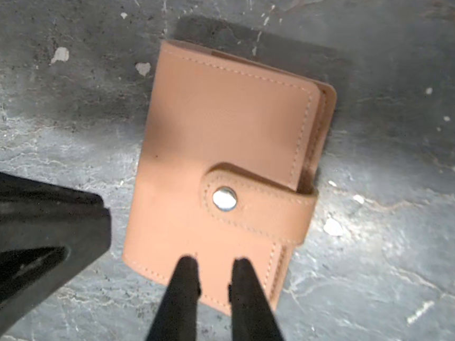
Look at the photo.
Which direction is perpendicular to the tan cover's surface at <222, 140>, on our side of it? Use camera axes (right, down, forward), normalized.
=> x=-0.32, y=0.35, z=-0.88
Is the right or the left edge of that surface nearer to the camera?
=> The right edge.
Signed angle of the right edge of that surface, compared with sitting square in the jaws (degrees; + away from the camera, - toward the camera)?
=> -21
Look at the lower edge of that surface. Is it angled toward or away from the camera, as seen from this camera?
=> Away from the camera.
